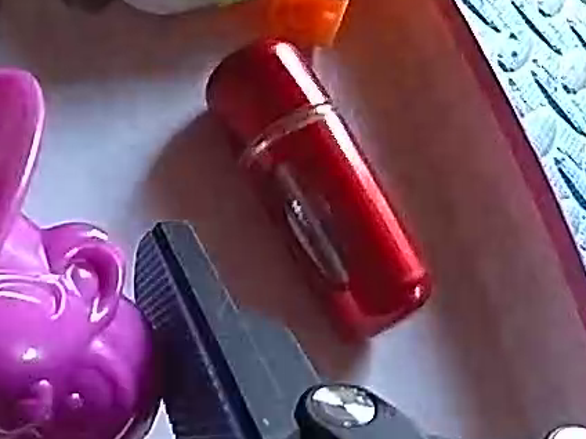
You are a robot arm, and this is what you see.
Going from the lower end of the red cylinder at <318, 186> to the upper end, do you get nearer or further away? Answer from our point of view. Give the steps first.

Ends: upper <236, 50>; lower <395, 323>
Axis, lower to upper (right, down, forward): (-0.50, -0.86, 0.12)
Result: further away

